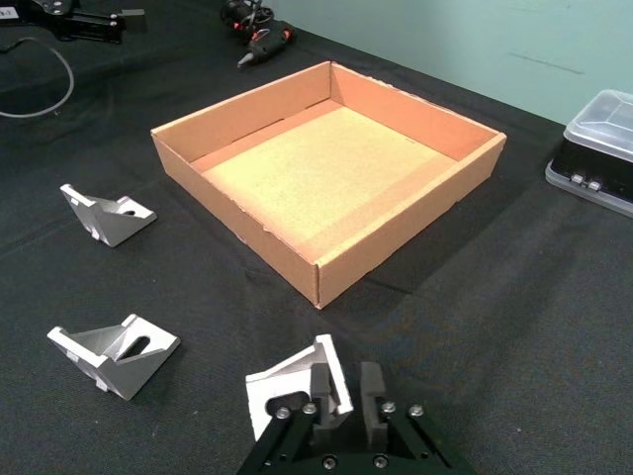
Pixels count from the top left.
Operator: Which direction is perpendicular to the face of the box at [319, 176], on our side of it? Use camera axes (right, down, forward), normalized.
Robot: (0.00, -0.69, -0.73)
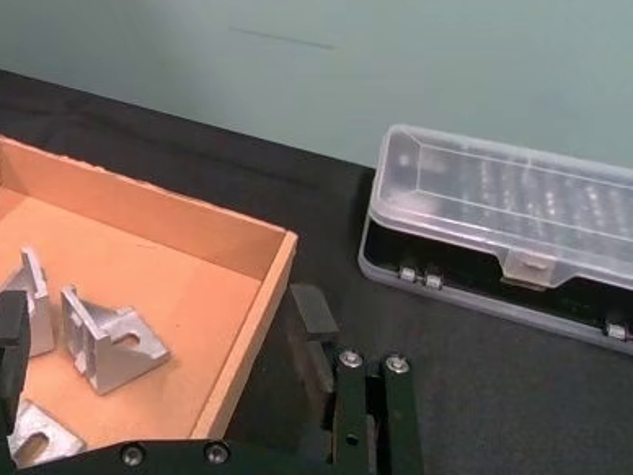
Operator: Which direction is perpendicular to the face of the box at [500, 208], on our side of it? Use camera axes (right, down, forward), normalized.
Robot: (0.17, -0.69, -0.70)
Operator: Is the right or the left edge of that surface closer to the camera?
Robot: The left edge.
